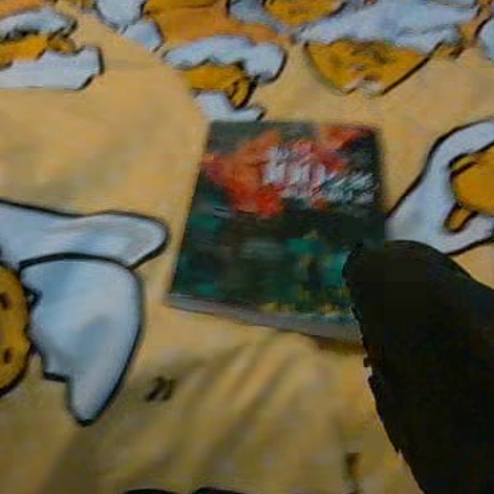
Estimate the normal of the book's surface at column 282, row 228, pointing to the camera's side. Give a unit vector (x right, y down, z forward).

[0.05, -0.66, -0.75]

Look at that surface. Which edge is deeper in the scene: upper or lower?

upper

